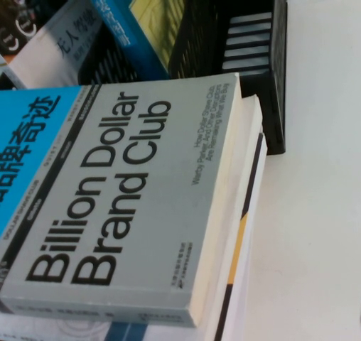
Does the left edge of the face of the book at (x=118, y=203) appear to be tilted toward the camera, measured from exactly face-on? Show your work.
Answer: Normal (right, down, forward): (-0.28, -0.63, -0.72)
Result: no
